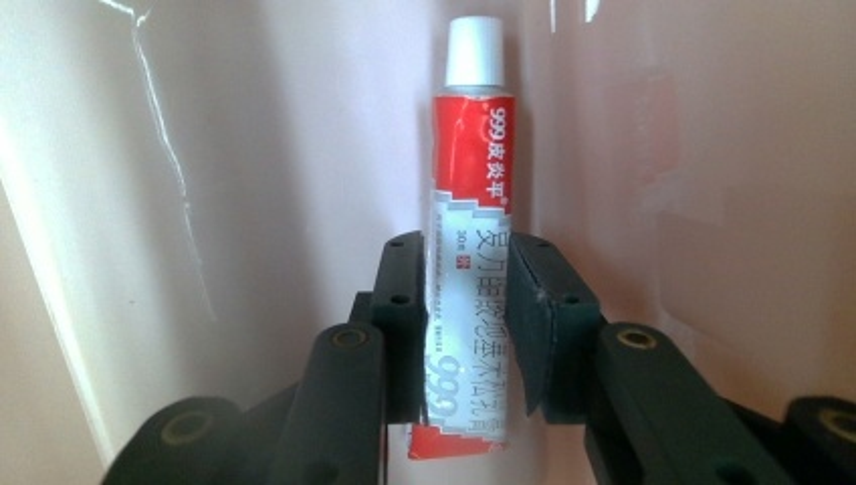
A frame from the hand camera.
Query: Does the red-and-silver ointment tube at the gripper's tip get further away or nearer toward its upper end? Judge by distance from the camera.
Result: Nearer
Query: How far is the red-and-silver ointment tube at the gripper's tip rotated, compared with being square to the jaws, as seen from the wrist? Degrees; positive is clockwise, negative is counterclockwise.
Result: 0
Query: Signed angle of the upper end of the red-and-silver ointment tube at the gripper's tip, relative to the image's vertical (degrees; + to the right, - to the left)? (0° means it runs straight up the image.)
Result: 1
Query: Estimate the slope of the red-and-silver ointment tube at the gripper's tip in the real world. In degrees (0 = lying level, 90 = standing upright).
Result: 1 deg
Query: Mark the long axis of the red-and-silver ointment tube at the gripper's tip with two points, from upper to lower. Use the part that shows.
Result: (475,17) and (463,461)
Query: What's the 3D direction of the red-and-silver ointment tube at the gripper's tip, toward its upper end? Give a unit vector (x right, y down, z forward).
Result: (0.00, -0.96, -0.27)
